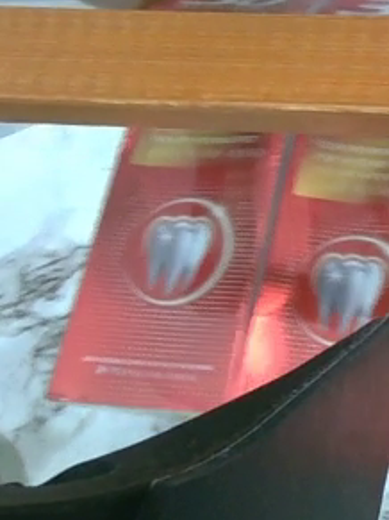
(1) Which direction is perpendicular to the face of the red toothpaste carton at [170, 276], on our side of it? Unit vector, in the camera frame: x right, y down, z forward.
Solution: [-0.51, -0.30, -0.80]
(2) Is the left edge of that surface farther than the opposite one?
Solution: Yep.
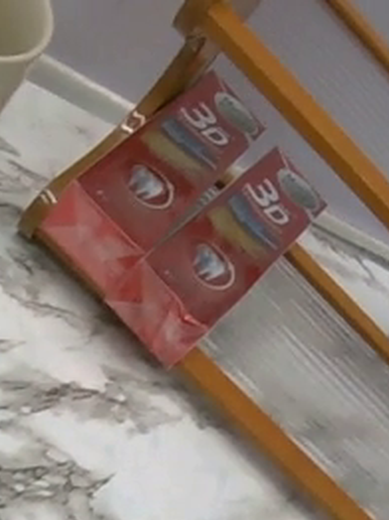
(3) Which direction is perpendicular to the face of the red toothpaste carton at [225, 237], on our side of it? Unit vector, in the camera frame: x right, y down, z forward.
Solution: [0.60, -0.53, -0.59]
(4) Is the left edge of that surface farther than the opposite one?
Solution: Nope.
